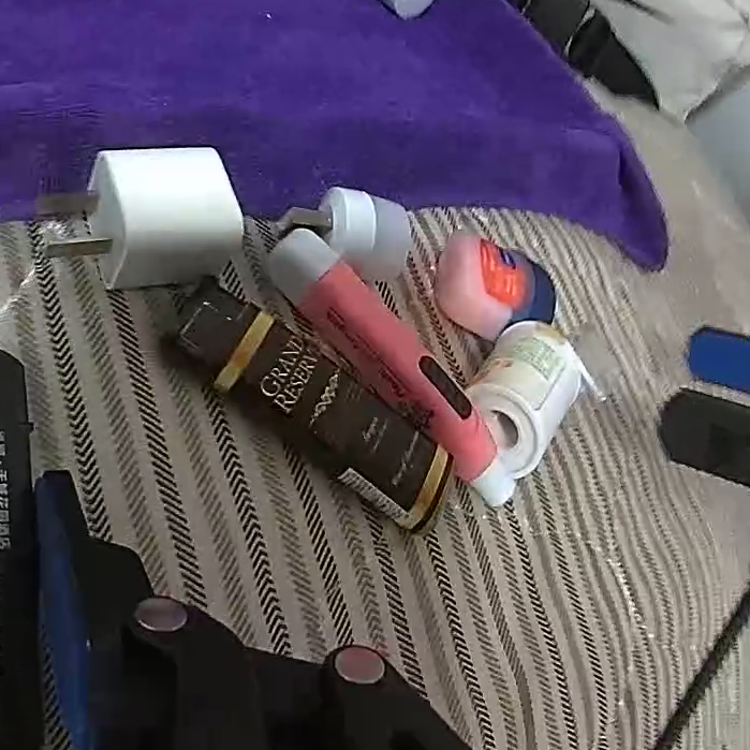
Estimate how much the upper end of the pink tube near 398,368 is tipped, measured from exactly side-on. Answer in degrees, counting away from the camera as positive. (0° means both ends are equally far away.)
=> -5
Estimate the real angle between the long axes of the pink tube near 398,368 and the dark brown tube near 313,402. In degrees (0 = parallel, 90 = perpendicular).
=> 10 degrees
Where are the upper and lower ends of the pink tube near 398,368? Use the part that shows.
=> 274,249 and 512,495
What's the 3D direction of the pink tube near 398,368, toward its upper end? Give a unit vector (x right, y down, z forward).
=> (-0.72, -0.69, -0.06)
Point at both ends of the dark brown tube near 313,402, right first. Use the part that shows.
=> 436,511 and 184,297
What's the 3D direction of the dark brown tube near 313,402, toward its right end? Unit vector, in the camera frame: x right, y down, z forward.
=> (0.76, 0.61, 0.20)
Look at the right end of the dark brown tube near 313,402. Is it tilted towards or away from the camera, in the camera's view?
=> Away
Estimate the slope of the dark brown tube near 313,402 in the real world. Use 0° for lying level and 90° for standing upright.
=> 1 degree
